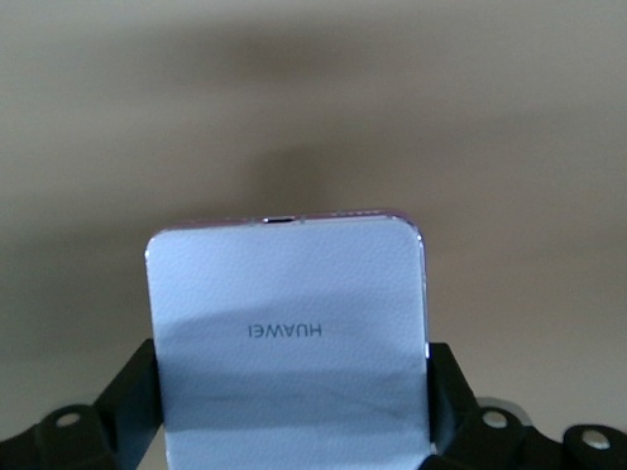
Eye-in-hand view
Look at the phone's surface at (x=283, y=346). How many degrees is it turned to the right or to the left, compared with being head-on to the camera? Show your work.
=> Normal (right, down, forward): [-0.05, 0.21, -0.98]
Result: 7° to the left
